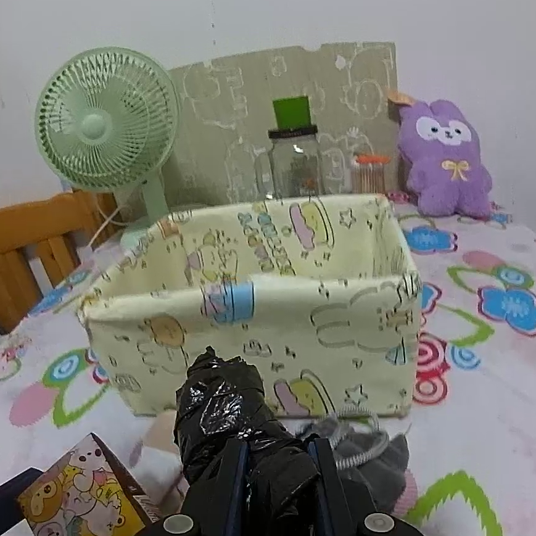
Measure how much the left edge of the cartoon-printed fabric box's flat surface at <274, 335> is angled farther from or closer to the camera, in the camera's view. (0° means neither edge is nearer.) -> farther by 7 deg
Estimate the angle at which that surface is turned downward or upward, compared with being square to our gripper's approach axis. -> down by 26 deg
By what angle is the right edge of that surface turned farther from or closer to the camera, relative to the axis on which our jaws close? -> closer by 6 deg
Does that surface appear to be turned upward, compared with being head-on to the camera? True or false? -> false
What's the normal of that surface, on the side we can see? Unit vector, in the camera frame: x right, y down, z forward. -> [-0.12, 0.46, -0.88]
